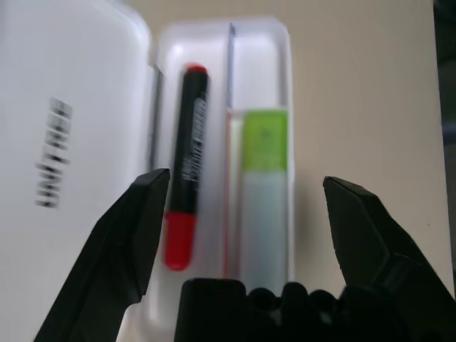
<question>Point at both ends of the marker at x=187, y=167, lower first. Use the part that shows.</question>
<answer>x=178, y=270 and x=197, y=64</answer>
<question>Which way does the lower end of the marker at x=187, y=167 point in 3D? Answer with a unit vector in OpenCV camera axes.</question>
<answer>[-0.07, 0.98, -0.19]</answer>
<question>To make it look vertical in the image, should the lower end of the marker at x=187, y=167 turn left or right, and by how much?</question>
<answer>Turn it 5° right</answer>
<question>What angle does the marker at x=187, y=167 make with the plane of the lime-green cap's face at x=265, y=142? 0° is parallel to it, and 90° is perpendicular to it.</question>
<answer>0°</answer>
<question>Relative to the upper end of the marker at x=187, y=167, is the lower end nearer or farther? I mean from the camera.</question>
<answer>Nearer</answer>
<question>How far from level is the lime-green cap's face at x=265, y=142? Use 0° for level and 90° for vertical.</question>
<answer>8°</answer>
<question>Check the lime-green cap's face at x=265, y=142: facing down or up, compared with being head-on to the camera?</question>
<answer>Up</answer>
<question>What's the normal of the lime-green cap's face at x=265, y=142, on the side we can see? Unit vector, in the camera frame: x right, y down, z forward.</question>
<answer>[-0.25, -0.20, -0.95]</answer>
